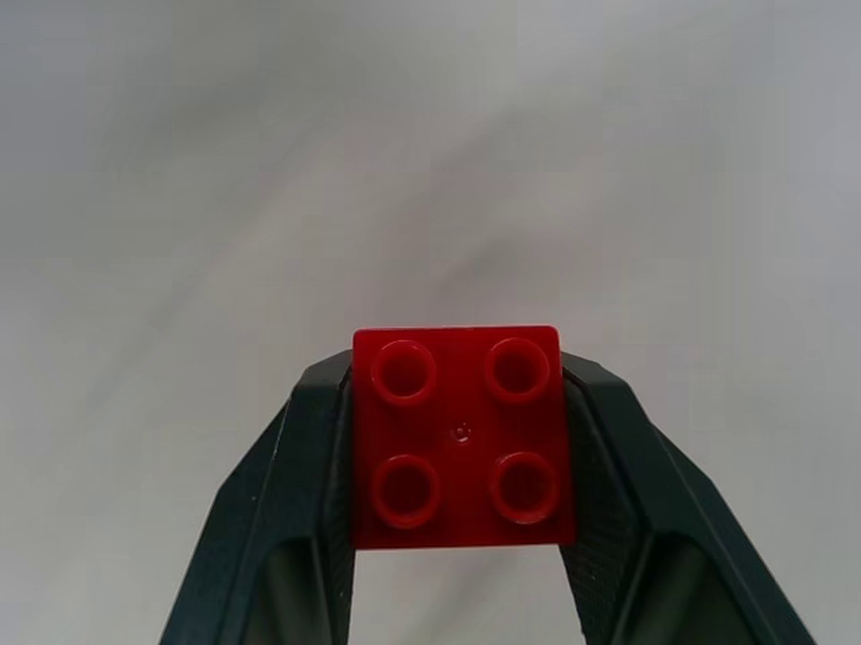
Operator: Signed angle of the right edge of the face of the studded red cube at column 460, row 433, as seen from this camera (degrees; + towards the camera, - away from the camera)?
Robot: -3
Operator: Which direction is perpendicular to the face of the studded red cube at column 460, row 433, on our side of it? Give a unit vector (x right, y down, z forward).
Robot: x=0.00, y=-0.20, z=-0.98
